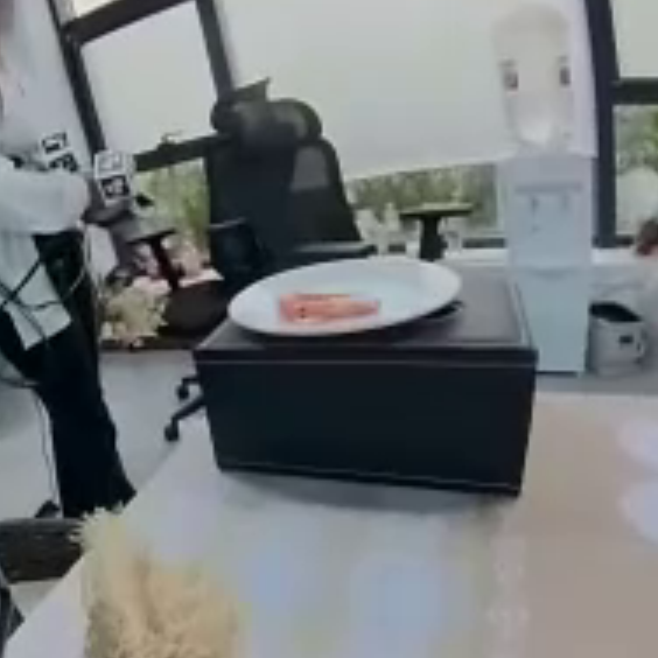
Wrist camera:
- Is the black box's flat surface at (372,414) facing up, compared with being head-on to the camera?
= No
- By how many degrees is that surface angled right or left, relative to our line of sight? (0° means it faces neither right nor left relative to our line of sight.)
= 11° left
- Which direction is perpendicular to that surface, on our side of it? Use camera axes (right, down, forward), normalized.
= [-0.22, 0.37, -0.90]
